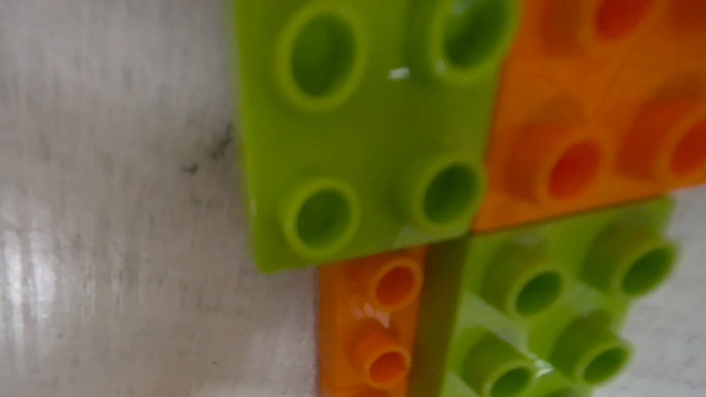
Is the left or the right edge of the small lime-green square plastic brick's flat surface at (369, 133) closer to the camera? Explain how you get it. Normal (right, down, forward): x=0.46, y=0.20, z=-0.86
Result: the left edge
